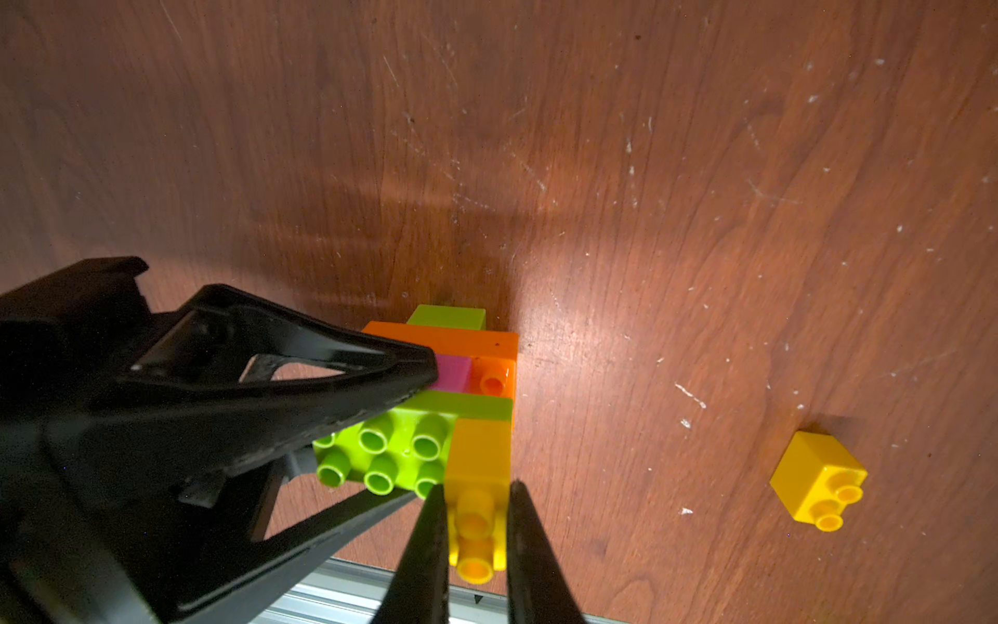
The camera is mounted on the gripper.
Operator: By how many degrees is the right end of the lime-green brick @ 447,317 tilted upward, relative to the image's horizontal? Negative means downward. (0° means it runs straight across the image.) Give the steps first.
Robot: Ends: right 485,320; left 407,314
Result: -4
